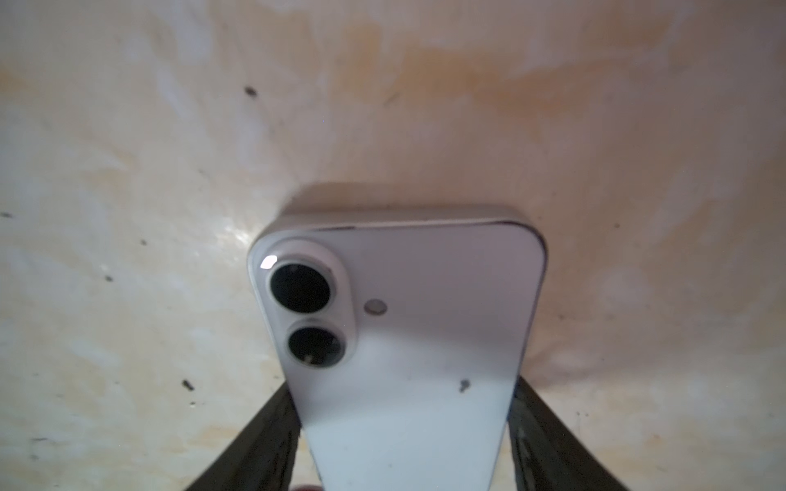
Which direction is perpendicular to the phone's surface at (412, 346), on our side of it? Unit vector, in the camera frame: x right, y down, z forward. [0.00, 0.48, -0.88]
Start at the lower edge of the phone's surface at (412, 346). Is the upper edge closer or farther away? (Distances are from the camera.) Closer.
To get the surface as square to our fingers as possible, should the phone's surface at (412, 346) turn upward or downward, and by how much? Turn it up by 1°.
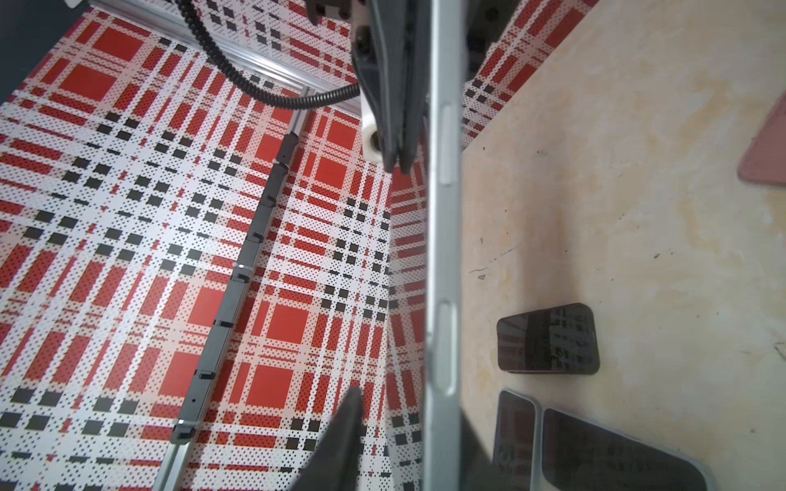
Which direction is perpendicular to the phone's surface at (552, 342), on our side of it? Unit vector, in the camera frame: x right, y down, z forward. [-0.92, -0.24, -0.31]
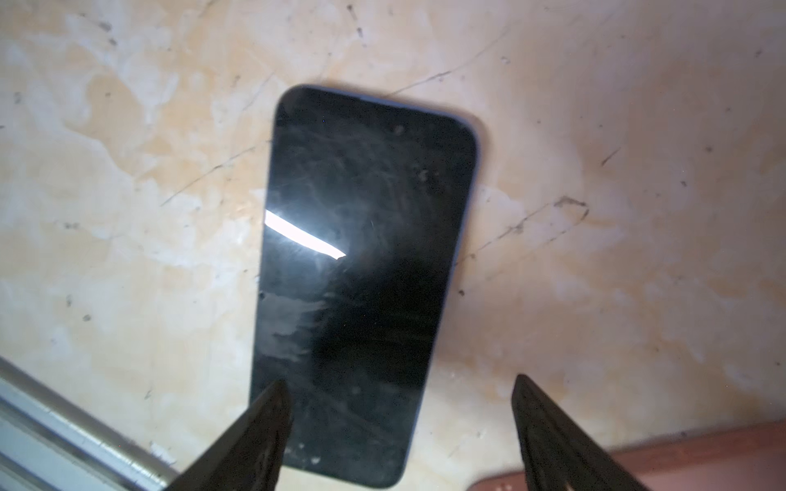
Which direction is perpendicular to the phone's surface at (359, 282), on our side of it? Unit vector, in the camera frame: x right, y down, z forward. [-0.09, 0.21, -0.97]
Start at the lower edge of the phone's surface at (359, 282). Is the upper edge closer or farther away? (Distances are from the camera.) Closer.
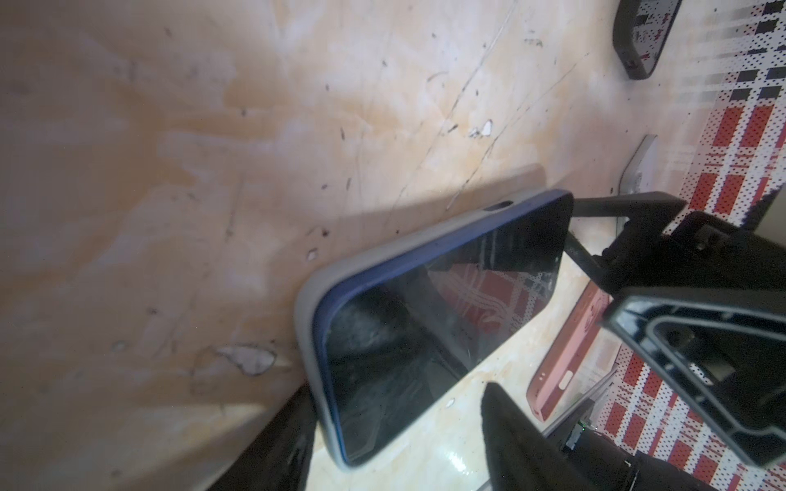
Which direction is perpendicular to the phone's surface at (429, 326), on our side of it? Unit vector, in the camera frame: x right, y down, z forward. [0.59, 0.31, -0.74]
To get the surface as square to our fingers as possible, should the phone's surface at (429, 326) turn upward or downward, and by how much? Turn it down by 4°.
